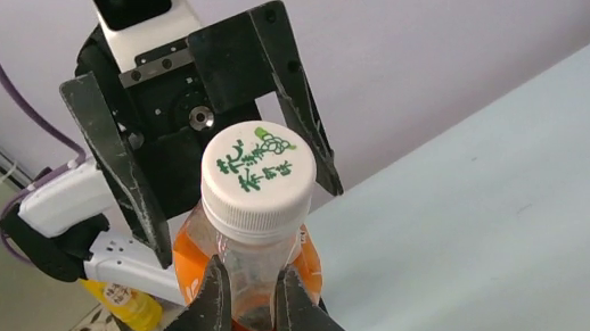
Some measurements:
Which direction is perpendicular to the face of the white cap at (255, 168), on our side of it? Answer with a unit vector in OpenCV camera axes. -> [0.05, -0.60, -0.80]
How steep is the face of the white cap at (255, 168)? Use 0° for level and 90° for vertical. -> 35 degrees.
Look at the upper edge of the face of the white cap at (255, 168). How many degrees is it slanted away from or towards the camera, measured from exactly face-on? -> Away by 36 degrees.
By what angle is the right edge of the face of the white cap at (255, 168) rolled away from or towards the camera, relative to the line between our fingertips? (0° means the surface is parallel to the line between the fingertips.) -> 0 degrees.
